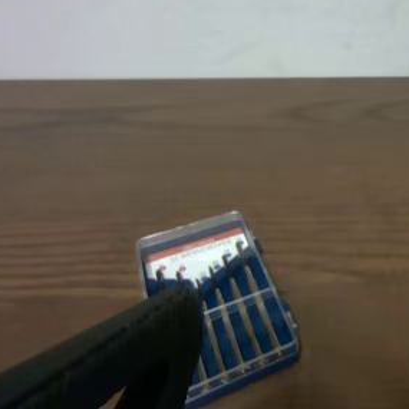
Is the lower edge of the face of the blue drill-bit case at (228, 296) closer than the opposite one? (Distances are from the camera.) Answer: yes
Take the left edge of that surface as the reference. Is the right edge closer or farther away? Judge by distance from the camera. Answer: closer
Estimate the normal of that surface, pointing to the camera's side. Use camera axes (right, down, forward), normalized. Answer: (-0.22, -0.81, -0.55)
